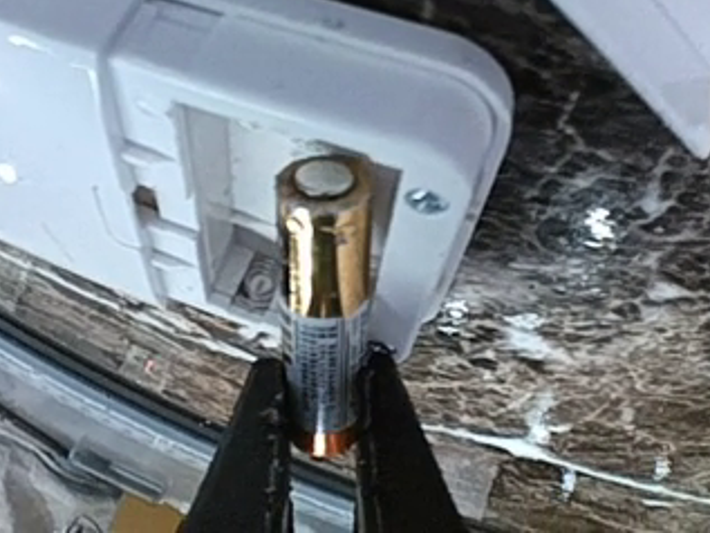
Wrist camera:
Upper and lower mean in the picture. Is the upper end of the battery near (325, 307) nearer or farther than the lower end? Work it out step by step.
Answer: Ends: upper (331, 157); lower (320, 458)
Axis, lower to upper (right, down, forward): [0.04, -0.76, -0.65]
Result: nearer
